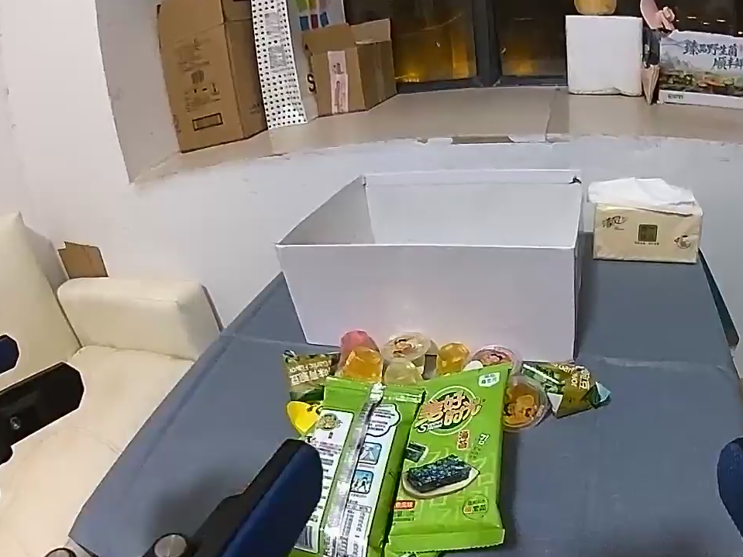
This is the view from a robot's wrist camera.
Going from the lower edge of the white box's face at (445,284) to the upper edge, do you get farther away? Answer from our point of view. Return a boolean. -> false
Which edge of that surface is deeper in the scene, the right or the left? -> left
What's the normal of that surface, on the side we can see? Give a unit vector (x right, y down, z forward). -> x=-0.38, y=0.54, z=-0.75
